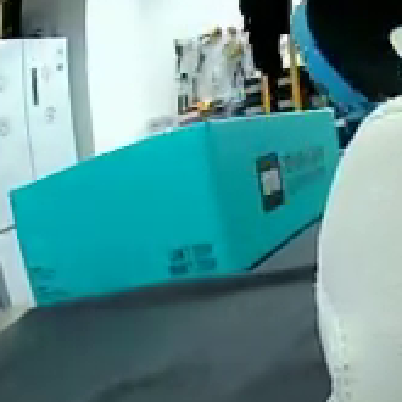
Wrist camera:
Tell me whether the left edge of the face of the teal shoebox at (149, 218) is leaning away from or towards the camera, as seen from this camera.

away

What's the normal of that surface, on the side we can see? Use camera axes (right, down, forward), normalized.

[-0.51, 0.19, -0.84]

